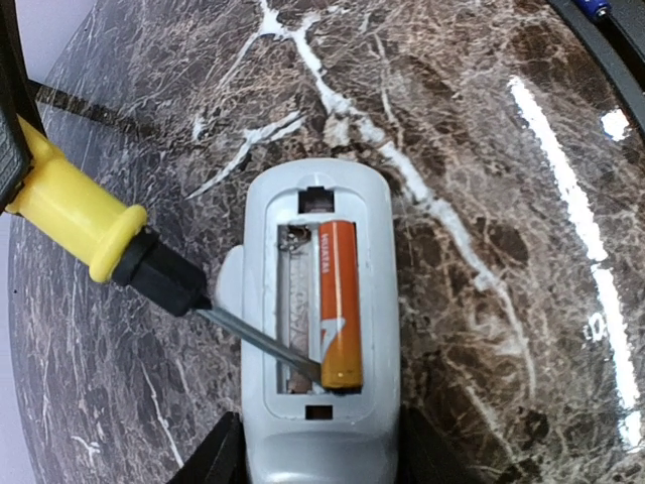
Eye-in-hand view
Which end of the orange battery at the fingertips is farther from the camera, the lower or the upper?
the upper end
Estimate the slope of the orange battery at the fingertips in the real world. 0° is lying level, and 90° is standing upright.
11 degrees
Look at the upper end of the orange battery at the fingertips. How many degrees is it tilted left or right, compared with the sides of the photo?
left by 1 degree
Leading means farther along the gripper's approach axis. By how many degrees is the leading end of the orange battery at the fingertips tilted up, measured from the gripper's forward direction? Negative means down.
45
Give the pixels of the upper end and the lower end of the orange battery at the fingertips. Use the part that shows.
(337,221) and (340,391)
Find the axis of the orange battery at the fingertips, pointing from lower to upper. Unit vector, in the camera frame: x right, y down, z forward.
x=-0.01, y=-0.93, z=0.37
